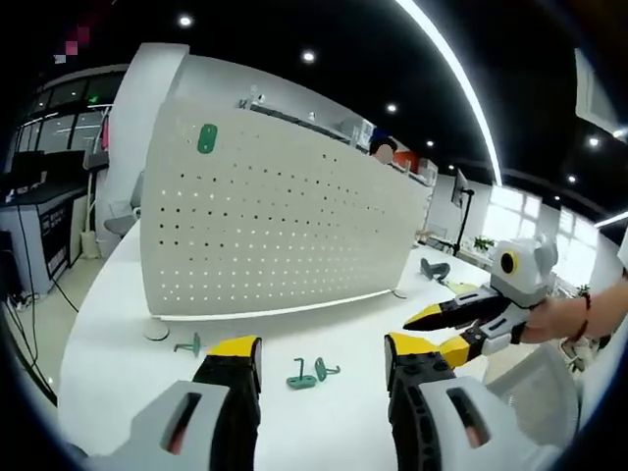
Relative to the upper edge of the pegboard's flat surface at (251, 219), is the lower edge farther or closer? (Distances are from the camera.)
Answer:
farther
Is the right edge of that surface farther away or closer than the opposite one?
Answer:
farther away
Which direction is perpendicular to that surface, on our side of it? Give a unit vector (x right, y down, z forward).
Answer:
(0.53, 0.31, -0.79)
